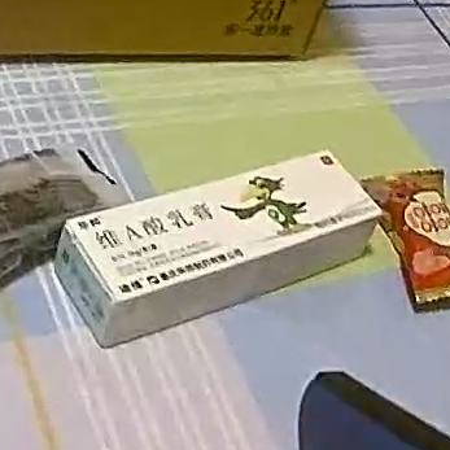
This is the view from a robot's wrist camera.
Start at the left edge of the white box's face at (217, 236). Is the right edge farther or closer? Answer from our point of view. Farther.
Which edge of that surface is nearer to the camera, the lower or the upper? Lower.
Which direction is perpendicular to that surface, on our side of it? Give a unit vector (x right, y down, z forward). (0.30, -0.65, -0.70)
